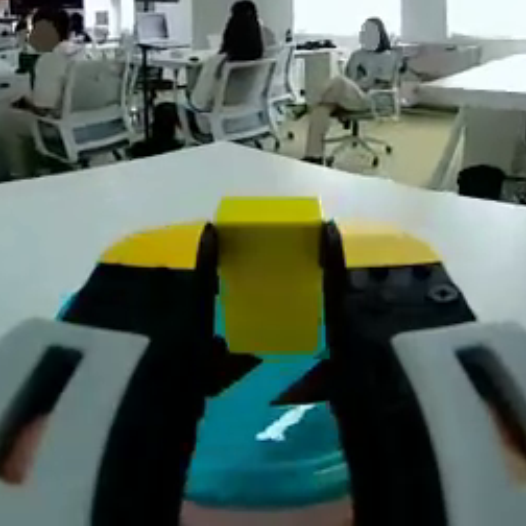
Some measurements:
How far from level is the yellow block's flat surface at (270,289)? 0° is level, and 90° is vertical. 81 degrees
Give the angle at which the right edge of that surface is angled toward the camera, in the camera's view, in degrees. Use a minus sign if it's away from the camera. -1
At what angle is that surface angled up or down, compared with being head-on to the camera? 44 degrees down
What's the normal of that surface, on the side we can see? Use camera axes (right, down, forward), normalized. (0.00, 0.65, -0.76)
